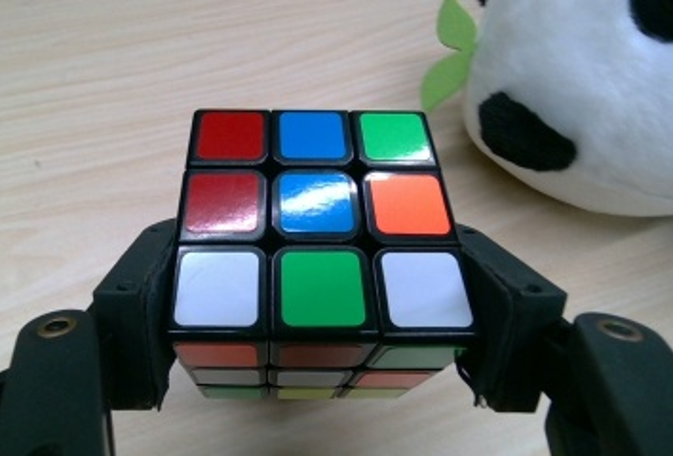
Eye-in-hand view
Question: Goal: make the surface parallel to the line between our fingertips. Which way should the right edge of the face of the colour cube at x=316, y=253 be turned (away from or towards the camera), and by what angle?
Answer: Turn it 1 deg towards the camera.

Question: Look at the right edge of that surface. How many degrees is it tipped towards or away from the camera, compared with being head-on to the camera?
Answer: 7 deg away from the camera.

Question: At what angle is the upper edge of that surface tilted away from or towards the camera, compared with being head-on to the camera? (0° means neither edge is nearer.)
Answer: 25 deg away from the camera.

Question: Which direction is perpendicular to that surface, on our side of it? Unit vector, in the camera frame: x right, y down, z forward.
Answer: (0.15, -0.48, -0.87)

